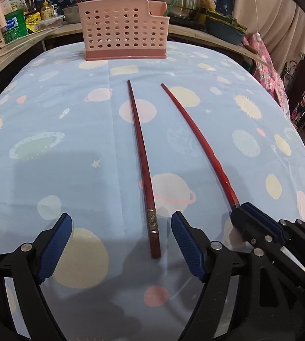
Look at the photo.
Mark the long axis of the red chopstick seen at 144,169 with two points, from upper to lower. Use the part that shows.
128,80 and 156,258
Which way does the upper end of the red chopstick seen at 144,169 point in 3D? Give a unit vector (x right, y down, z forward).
[-0.16, -0.86, 0.48]
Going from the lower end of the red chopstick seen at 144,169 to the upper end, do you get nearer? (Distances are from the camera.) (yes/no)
no
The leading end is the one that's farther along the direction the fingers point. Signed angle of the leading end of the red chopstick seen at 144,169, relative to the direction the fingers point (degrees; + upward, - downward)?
44
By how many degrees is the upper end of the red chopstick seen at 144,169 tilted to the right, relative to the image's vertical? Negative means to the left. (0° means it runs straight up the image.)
-9
